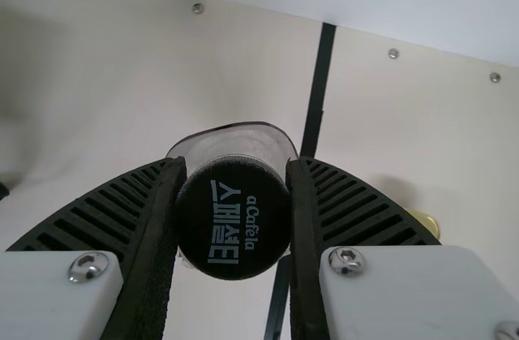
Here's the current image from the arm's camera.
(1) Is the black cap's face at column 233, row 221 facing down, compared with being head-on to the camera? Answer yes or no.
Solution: yes
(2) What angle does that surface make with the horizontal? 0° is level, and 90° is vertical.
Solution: 15°
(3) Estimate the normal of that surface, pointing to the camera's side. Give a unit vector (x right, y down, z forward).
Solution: (0.02, 0.20, -0.98)
